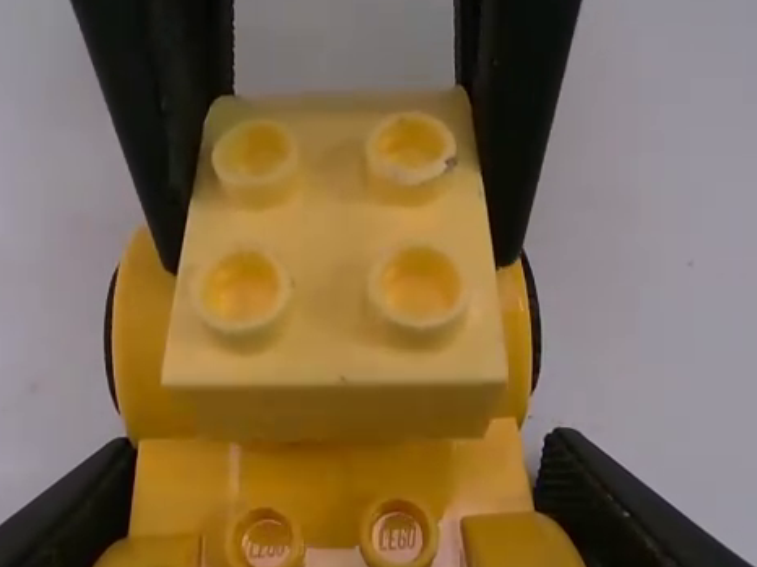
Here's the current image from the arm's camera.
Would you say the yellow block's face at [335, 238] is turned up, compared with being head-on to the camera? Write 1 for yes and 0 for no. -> 1
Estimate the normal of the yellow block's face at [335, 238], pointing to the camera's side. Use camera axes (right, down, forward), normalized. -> x=-0.02, y=-0.45, z=-0.89
